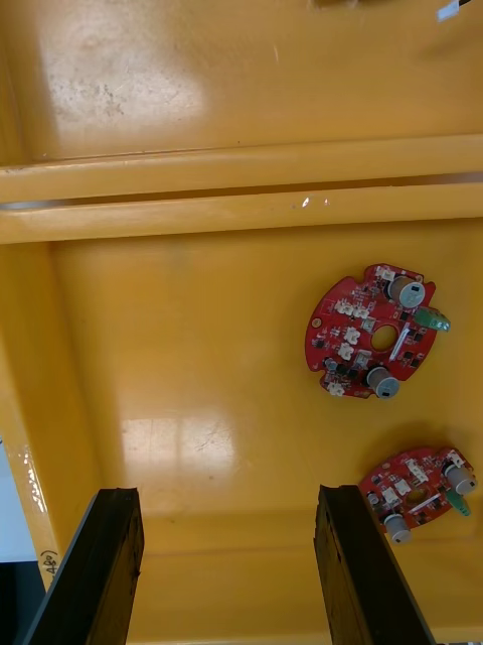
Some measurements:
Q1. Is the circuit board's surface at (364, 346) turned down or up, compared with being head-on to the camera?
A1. Down.

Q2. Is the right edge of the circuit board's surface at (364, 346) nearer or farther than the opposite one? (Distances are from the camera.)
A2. Farther.

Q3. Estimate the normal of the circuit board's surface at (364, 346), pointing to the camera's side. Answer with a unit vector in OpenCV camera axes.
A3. x=0.19, y=0.40, z=-0.90

